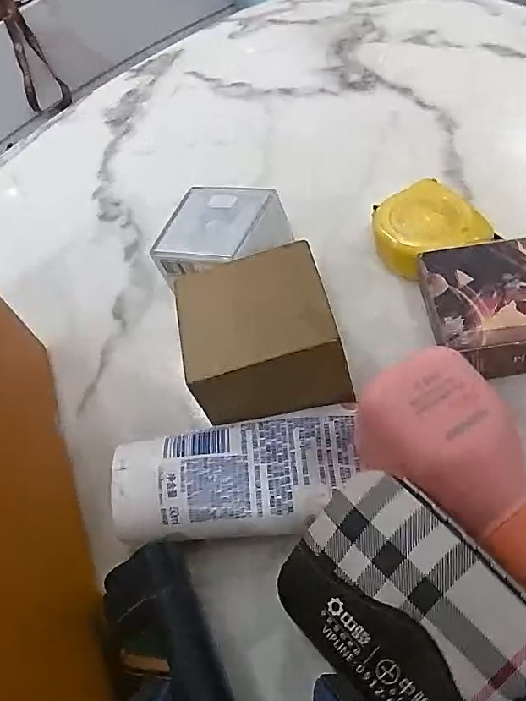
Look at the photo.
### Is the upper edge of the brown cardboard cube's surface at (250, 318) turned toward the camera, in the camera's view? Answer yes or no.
no

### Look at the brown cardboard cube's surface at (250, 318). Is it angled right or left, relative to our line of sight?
left

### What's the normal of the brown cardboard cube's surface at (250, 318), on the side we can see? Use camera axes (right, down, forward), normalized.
[-0.26, -0.59, -0.77]

